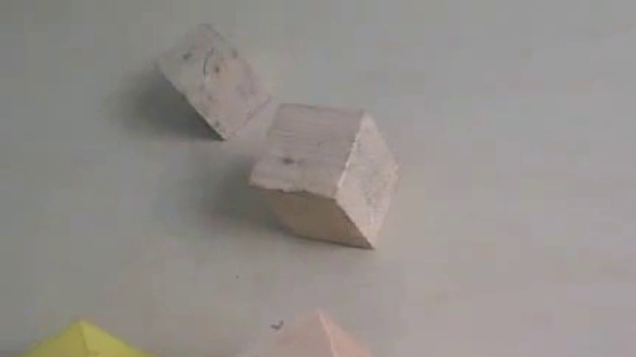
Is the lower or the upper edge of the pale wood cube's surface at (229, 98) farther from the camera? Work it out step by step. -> Normal (right, down, forward): (0.52, 0.50, -0.69)
Result: lower
